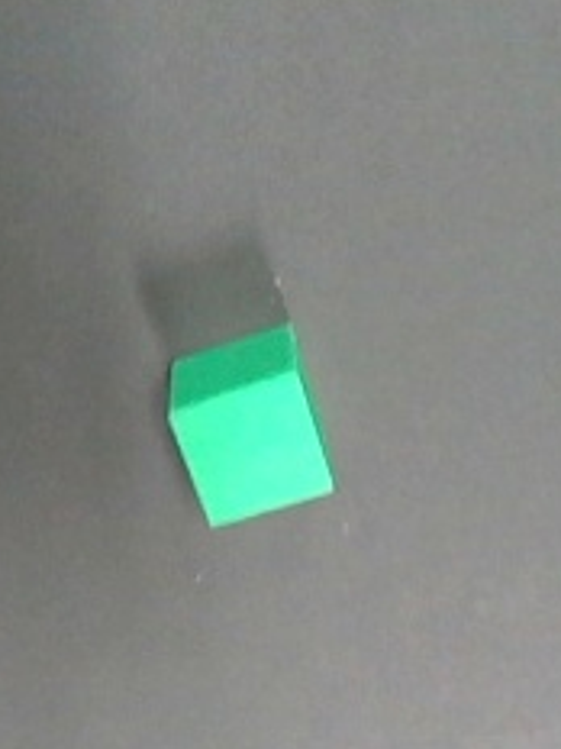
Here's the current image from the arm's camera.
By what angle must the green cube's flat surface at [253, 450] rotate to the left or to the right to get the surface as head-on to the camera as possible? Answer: Turn it to the right by 2°
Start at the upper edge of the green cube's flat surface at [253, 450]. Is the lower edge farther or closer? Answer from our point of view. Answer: Farther
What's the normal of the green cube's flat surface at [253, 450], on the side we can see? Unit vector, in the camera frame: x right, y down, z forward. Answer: (-0.01, 0.32, -0.95)
